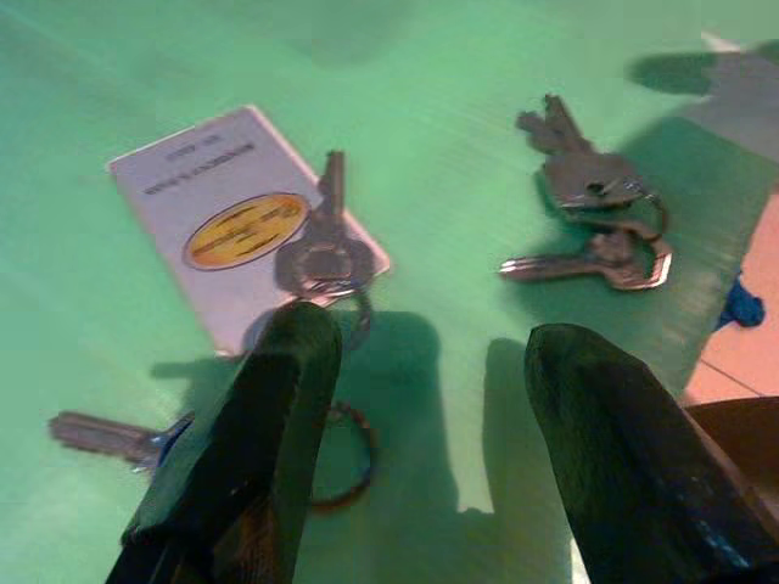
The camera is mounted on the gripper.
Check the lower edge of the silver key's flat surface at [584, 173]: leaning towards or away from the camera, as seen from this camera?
Towards
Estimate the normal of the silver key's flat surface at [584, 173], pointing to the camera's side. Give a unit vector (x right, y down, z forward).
[-0.04, -0.57, -0.82]
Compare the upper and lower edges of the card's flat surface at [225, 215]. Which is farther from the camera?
Upper
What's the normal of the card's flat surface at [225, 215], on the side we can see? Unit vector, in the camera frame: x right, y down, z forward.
[-0.02, -0.51, -0.86]
